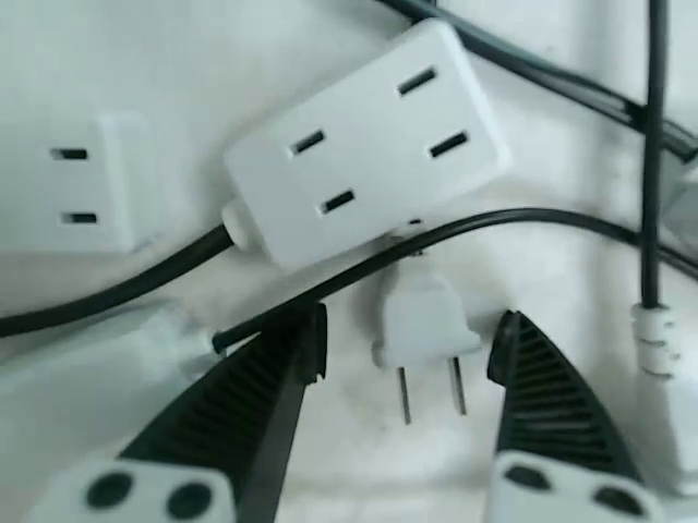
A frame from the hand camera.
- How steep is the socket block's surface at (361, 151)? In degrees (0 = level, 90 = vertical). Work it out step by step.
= Normal (right, down, forward): (-0.14, 0.22, -0.97)
Up: (0.00, 0.27, -0.96)
Result: 9 degrees.
